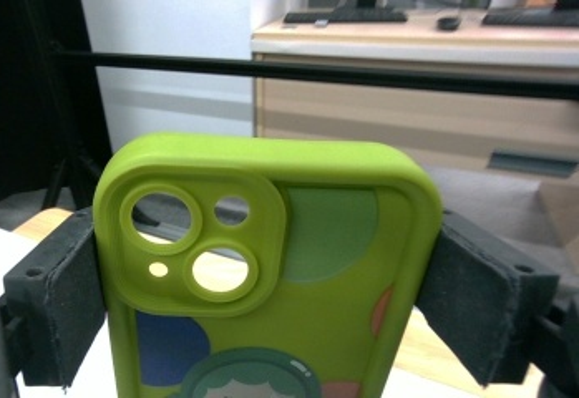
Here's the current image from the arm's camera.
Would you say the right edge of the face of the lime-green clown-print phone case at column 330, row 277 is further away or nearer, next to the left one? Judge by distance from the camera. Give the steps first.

Normal (right, down, forward): (0.17, 0.37, -0.91)
Result: Further away

